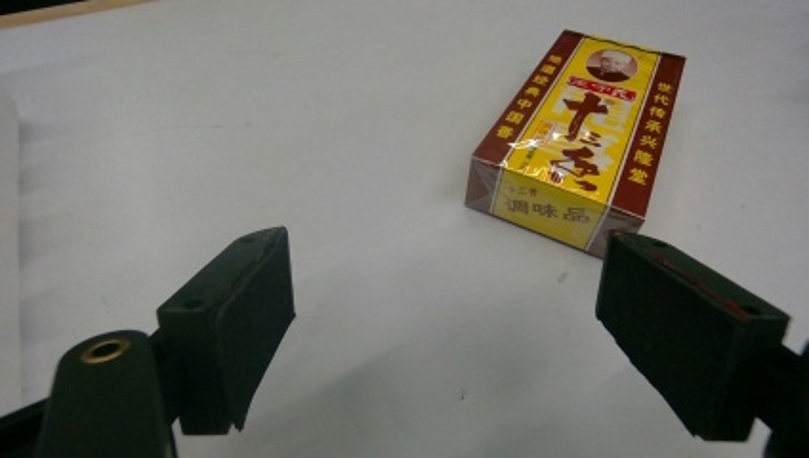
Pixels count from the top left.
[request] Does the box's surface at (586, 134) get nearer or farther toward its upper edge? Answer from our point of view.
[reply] Farther.
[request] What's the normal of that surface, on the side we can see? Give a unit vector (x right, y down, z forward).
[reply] x=0.01, y=-0.65, z=-0.76
